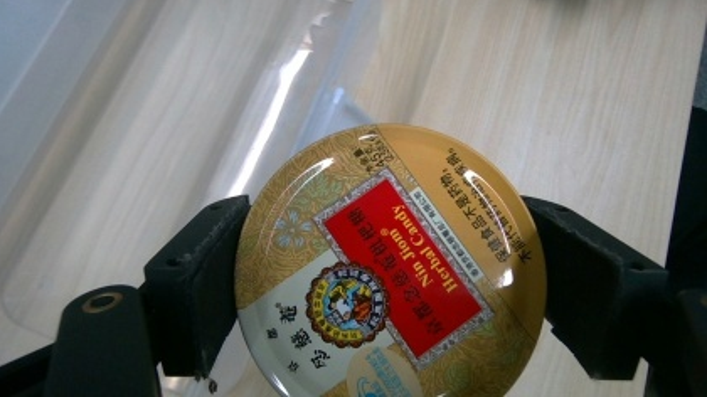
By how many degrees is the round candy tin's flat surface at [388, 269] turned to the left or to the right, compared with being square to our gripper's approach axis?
to the left by 2 degrees
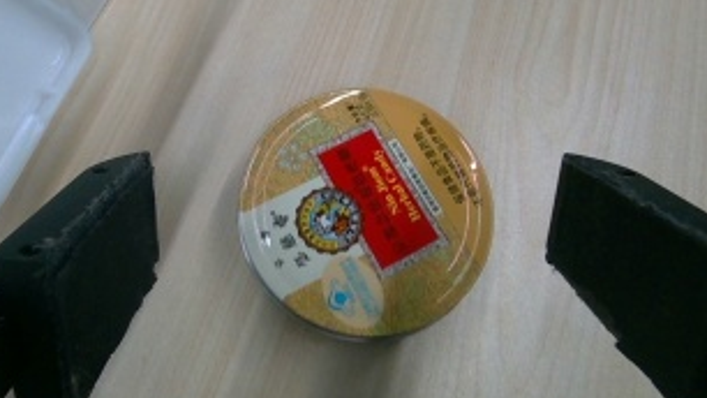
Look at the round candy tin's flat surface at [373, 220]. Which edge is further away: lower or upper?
the upper edge
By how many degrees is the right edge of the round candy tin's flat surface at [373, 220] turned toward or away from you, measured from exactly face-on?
away from me by 9 degrees
